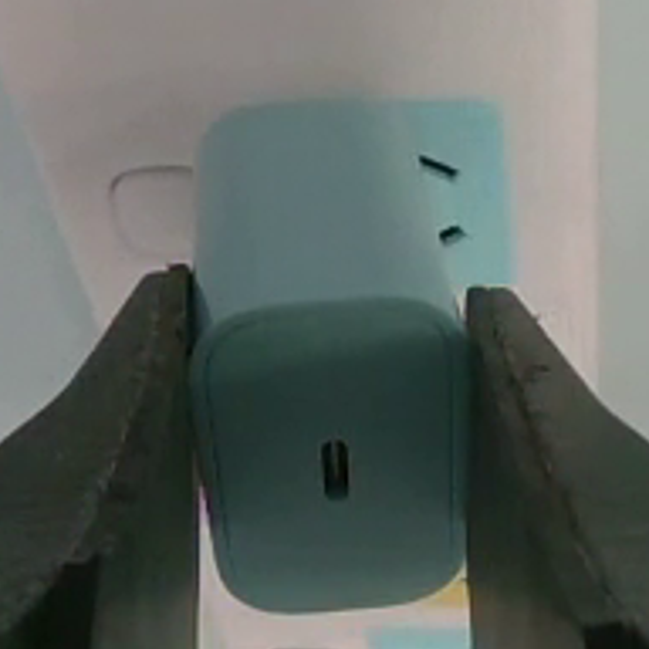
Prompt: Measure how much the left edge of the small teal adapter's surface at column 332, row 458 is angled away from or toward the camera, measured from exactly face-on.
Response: Toward by 1 deg

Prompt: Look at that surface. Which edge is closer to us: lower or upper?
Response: Upper

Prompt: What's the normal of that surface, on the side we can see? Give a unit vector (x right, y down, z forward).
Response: x=0.01, y=0.47, z=-0.88

